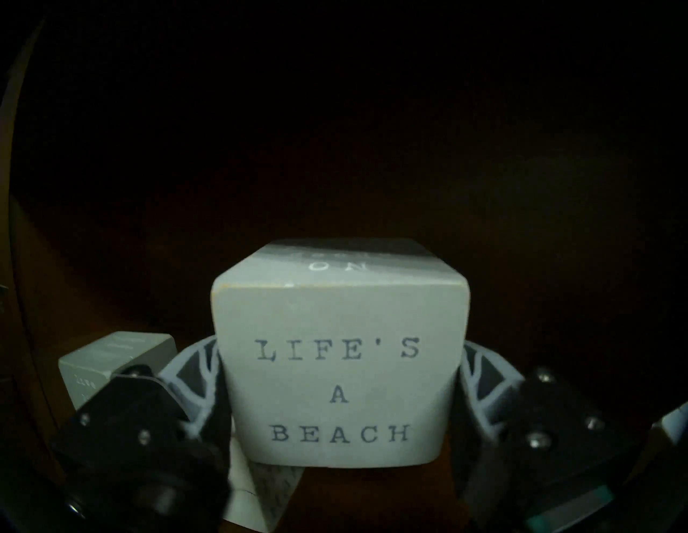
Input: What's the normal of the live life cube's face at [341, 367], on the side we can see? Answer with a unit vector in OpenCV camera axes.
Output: (-0.02, 0.20, -0.98)
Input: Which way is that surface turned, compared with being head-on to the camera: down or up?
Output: down
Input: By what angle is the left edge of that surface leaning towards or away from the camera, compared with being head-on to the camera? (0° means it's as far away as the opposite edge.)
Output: away from the camera by 2 deg
